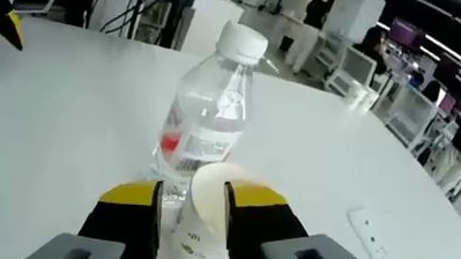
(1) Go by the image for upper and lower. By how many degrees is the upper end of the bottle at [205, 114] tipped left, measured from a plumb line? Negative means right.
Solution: -2
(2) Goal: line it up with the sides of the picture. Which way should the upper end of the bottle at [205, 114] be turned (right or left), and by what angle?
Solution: Turn it left by 28 degrees.
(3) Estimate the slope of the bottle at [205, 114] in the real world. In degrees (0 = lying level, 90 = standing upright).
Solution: 79 degrees.
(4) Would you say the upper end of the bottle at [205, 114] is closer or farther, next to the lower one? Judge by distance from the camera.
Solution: Closer.
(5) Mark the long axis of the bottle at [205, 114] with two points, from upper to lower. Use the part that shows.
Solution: [248, 28] and [158, 198]
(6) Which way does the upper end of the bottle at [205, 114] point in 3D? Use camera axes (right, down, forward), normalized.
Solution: (0.46, -0.81, -0.36)
